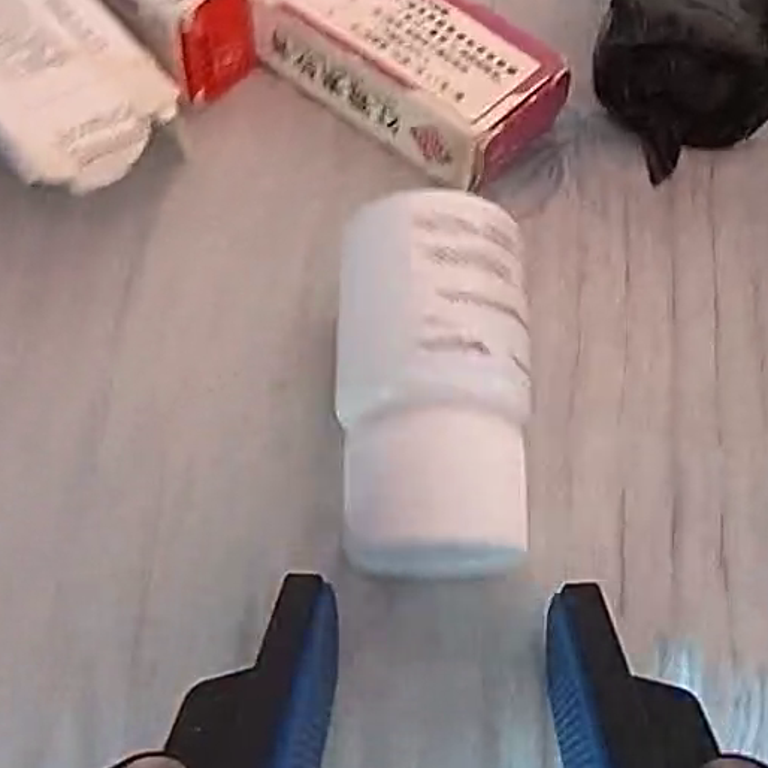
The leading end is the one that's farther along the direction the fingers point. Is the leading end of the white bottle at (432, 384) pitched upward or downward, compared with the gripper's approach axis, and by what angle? 54 deg up.
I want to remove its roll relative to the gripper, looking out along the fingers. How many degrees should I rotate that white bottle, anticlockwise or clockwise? Turn it 2 deg clockwise.
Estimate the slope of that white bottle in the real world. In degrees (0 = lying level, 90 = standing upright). 6 deg.
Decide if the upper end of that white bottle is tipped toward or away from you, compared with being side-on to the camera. Away.
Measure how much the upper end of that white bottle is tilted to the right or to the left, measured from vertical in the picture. 2 deg left.
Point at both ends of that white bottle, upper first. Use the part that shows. (425, 190) and (439, 579)
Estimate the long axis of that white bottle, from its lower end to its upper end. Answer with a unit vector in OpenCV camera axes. (-0.01, -0.94, 0.34)
